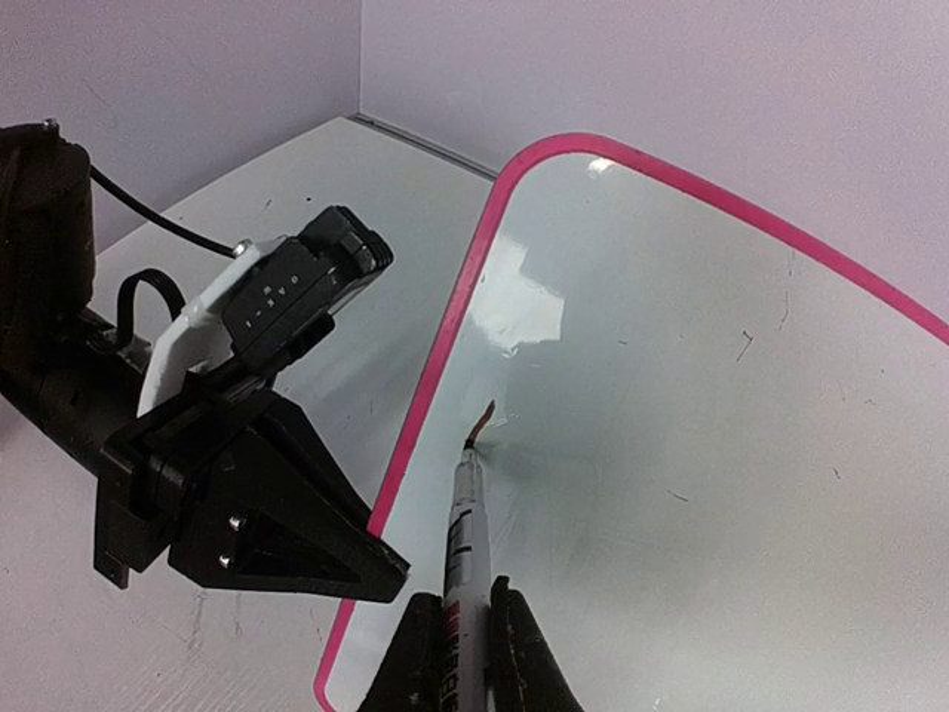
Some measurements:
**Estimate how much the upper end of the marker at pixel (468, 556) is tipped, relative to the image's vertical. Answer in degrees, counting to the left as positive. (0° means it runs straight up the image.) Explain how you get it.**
Ends: upper (470, 400); lower (466, 711)
Result: -1

